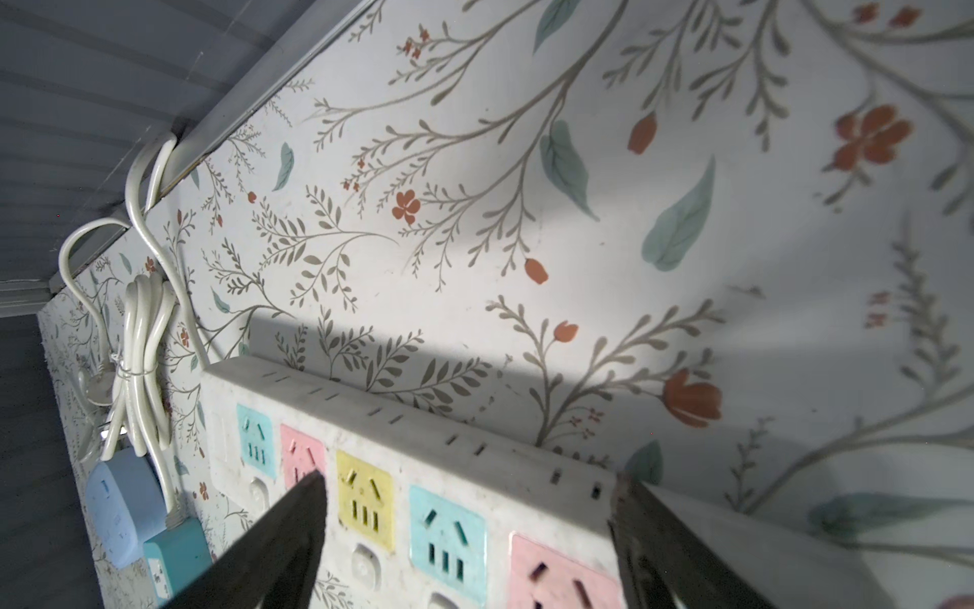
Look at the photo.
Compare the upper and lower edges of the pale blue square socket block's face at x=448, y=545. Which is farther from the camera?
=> The lower edge
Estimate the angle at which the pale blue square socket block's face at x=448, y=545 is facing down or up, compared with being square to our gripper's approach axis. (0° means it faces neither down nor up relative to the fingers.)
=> Up by 18 degrees
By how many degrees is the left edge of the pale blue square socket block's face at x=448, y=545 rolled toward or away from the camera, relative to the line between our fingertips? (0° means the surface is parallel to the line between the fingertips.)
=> Away from the camera by 28 degrees
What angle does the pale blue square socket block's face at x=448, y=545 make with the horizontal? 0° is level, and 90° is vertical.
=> 3 degrees
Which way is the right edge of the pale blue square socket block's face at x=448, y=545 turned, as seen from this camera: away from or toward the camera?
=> Toward the camera
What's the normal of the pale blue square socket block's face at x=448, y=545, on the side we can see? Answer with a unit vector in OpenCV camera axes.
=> x=-0.42, y=0.16, z=-0.89
